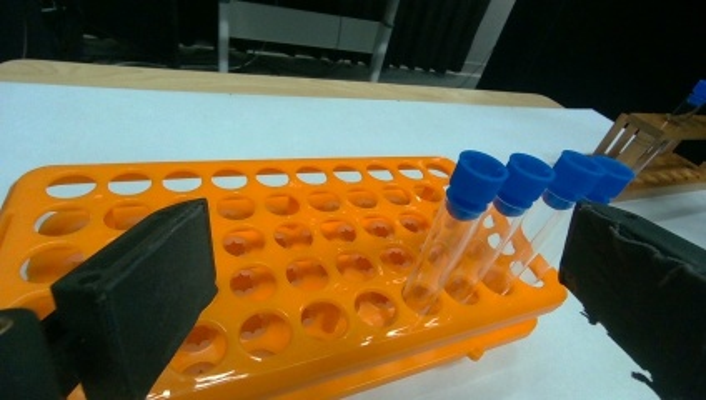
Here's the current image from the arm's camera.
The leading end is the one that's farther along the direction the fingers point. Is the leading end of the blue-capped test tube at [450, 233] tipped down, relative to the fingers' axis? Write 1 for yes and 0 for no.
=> 1
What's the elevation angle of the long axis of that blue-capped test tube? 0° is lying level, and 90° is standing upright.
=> 85°
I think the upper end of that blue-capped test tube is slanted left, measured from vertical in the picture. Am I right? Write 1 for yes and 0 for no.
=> 0
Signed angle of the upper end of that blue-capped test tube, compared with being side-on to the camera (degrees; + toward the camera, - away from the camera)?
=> 45
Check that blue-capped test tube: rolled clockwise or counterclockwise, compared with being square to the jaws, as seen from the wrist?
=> clockwise
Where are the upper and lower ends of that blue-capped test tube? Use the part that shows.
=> [490, 156] and [411, 309]
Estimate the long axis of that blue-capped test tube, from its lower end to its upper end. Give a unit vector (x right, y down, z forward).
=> [0.16, -0.72, -0.67]
